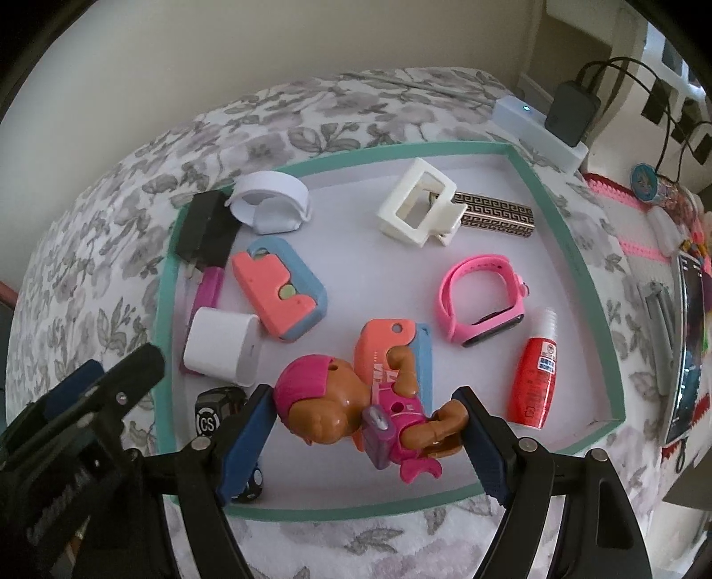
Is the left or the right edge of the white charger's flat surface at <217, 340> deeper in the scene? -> Left.
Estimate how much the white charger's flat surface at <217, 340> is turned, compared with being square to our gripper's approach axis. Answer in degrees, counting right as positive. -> -5
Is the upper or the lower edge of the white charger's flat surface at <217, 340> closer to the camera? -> Lower.
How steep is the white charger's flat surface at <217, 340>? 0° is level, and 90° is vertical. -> 1 deg.
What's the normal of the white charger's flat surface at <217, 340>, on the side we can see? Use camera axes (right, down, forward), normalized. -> (-0.09, -0.39, -0.92)
